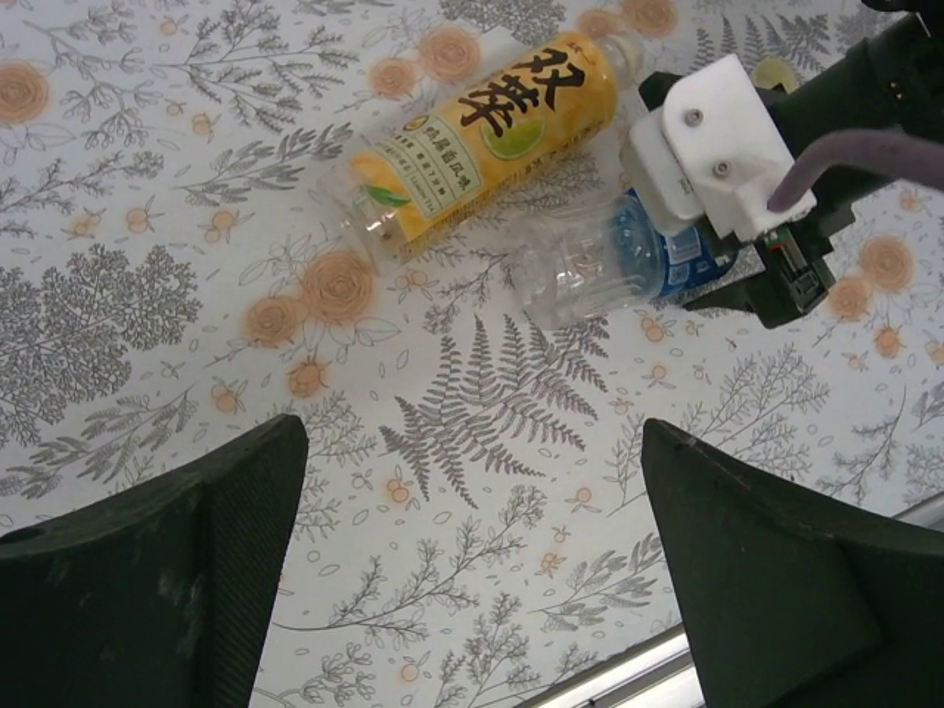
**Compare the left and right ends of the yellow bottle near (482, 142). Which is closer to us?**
the left end

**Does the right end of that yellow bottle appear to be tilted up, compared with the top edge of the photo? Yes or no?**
yes

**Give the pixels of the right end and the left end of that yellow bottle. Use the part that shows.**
(633, 42) and (346, 232)

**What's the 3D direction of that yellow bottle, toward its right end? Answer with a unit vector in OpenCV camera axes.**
(0.78, -0.59, 0.20)

